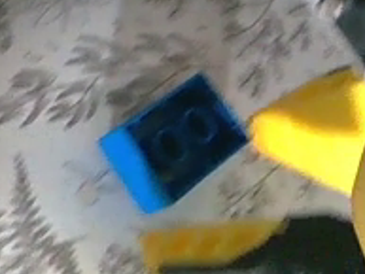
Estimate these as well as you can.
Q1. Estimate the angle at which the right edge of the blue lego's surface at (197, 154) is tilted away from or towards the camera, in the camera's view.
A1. 34 deg away.

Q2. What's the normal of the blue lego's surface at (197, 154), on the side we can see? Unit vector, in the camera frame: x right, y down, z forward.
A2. (0.53, -0.24, -0.81)

